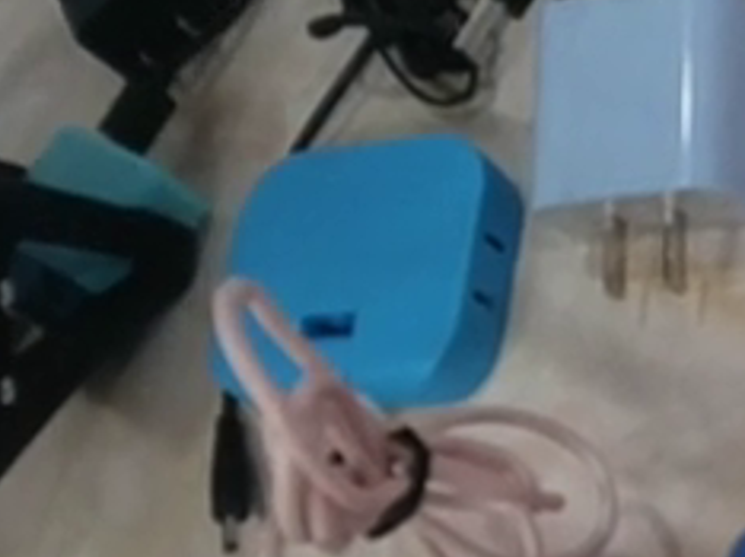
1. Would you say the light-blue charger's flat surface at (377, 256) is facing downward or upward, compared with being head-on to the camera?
up
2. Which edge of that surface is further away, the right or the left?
left
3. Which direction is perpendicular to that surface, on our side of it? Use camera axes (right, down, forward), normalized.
(-0.58, -0.39, -0.72)
